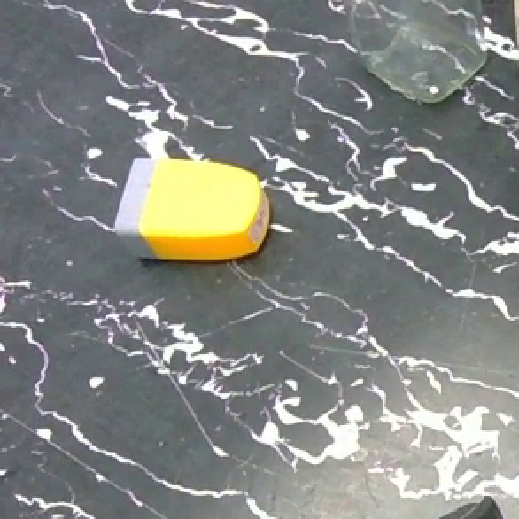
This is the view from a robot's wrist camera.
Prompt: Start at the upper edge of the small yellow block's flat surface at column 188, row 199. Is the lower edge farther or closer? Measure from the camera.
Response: closer

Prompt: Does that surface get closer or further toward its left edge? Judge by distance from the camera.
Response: further

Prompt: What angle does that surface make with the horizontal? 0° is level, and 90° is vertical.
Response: 4 deg

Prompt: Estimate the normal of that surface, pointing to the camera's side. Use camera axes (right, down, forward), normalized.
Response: [-0.23, -0.55, -0.80]

